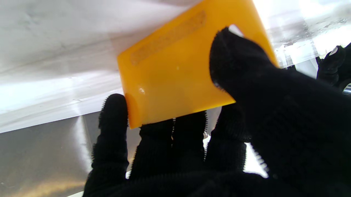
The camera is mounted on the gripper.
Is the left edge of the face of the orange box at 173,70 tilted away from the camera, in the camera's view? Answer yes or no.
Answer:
Yes
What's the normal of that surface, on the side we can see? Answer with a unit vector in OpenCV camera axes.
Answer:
[-0.41, 0.04, -0.91]
